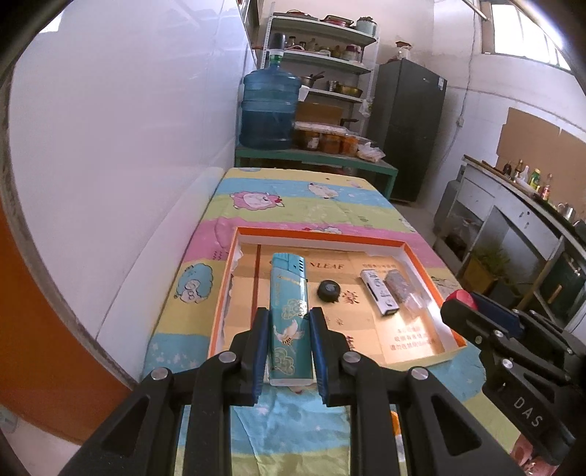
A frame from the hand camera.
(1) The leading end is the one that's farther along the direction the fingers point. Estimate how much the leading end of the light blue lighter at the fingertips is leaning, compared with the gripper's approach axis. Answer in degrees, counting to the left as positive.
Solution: 2
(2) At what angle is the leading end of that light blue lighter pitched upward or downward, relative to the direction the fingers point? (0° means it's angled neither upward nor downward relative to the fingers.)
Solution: 35 deg upward
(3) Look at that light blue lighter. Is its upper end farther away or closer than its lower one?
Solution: farther away
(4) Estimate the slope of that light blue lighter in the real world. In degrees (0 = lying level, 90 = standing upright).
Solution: 11 deg
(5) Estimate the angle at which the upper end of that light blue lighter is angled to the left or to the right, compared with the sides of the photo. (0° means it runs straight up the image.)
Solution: 2 deg to the left
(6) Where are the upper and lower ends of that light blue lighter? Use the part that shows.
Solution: (x=288, y=252) and (x=291, y=386)
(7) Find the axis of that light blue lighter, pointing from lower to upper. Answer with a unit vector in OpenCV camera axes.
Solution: (-0.03, -0.72, 0.69)
